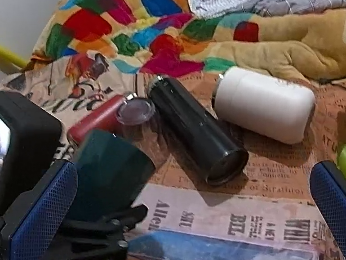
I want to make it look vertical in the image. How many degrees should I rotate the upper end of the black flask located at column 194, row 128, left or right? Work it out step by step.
Ends: upper column 154, row 77; lower column 234, row 178
Result: turn it right by 38 deg
